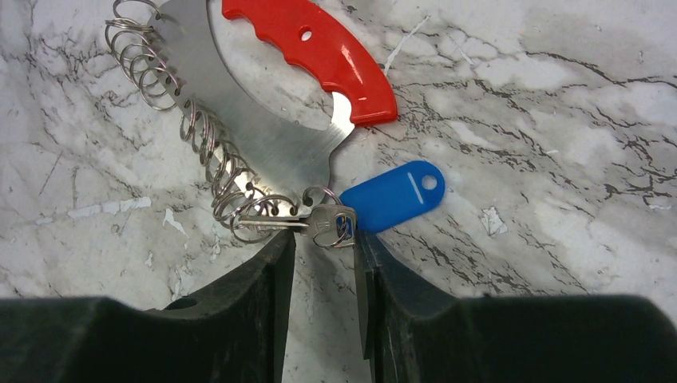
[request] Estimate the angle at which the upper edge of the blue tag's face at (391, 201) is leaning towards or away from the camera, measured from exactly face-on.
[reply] Away from the camera by 3°
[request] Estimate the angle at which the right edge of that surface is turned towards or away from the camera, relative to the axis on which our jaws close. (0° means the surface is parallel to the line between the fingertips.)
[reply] Towards the camera by 17°
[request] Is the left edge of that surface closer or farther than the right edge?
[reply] Farther
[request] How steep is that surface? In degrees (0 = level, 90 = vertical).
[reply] 0°
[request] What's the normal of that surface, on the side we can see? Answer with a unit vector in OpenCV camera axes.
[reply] [-0.29, -0.08, -0.95]
